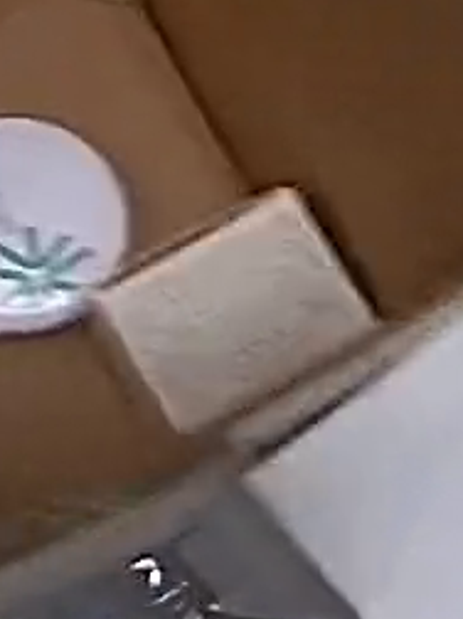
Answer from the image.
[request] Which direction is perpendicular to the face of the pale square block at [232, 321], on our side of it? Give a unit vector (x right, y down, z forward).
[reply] x=0.10, y=-0.12, z=-0.99
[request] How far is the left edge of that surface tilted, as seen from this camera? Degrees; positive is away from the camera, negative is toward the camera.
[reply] -6
